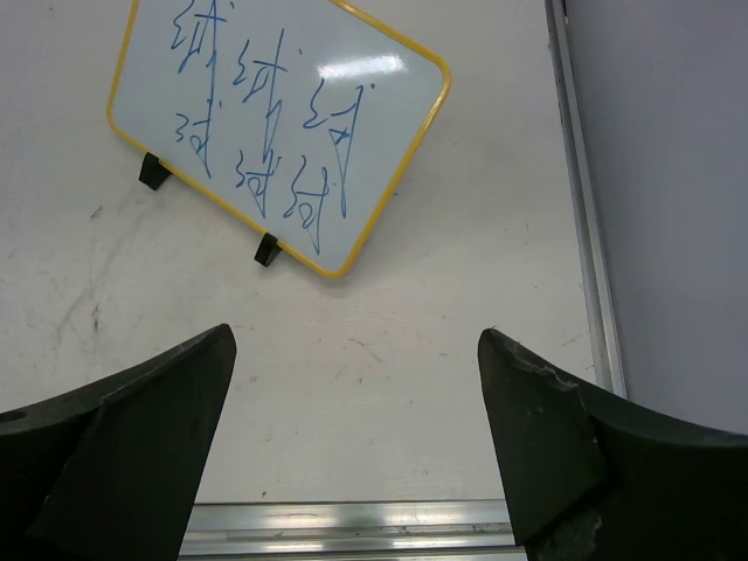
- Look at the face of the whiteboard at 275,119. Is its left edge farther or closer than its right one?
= farther
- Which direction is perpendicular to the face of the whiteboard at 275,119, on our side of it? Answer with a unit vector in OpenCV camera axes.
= [-0.34, 0.26, -0.91]
